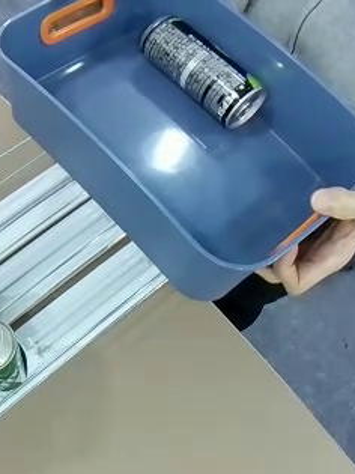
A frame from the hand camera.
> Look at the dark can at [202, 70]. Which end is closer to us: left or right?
The right end.
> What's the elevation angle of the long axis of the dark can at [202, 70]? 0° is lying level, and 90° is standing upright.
1 degree.
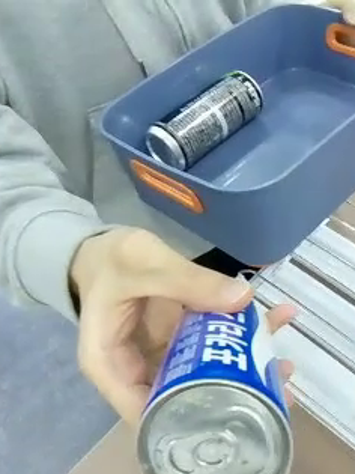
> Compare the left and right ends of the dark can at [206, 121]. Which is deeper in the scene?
The right end.
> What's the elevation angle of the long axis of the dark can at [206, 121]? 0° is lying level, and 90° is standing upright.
5 degrees.
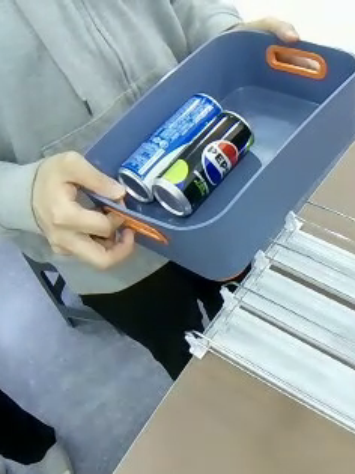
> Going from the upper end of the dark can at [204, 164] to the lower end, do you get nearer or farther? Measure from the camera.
Nearer.
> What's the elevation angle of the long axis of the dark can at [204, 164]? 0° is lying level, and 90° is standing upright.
1 degree.
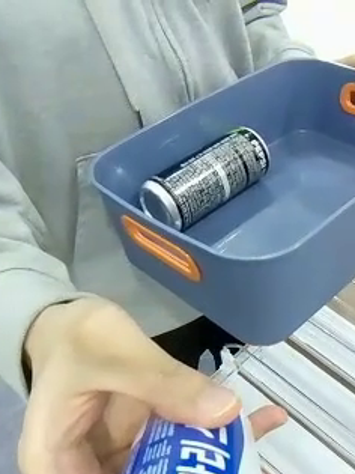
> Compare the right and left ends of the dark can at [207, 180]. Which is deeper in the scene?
The right end.
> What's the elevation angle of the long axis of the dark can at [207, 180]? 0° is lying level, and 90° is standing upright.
4 degrees.
